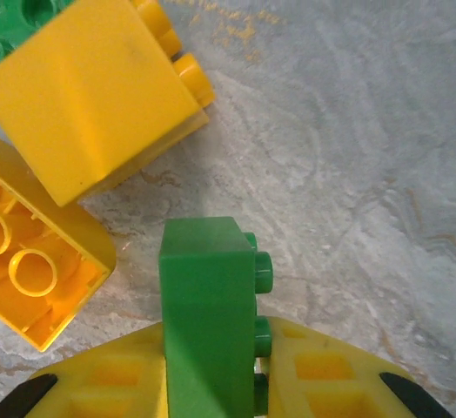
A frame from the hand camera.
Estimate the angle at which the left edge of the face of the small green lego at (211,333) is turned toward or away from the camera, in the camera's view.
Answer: 5° toward
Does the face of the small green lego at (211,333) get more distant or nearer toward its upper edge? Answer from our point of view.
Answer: Nearer
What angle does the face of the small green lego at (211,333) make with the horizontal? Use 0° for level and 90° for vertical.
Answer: 8°
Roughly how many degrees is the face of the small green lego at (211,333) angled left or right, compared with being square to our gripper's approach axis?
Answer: 5° right
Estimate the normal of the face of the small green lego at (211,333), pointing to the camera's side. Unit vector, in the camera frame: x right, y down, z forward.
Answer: [0.12, 0.17, -0.98]
